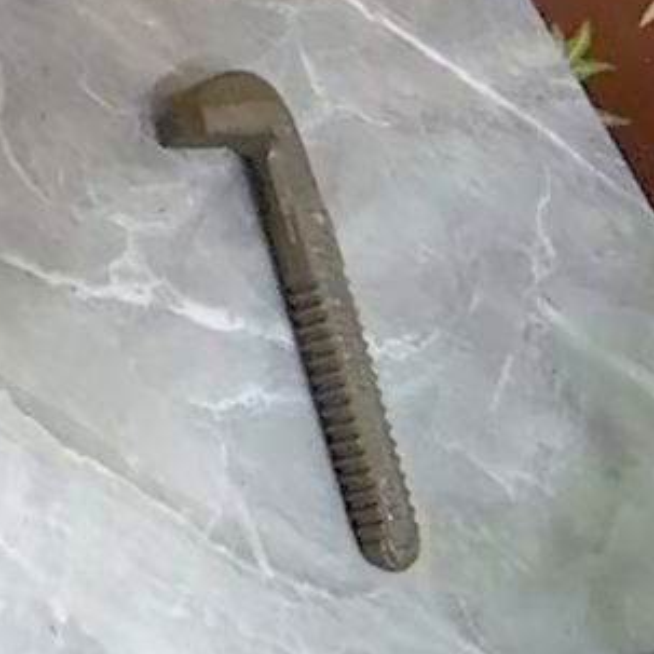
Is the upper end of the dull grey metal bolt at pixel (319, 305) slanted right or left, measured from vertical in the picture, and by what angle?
left by 17 degrees
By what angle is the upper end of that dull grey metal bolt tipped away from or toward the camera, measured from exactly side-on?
toward the camera by 1 degree
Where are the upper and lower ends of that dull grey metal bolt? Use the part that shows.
(246, 63) and (399, 570)
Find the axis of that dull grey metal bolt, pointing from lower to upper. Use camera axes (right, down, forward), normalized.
x=-0.25, y=-0.97, z=-0.03
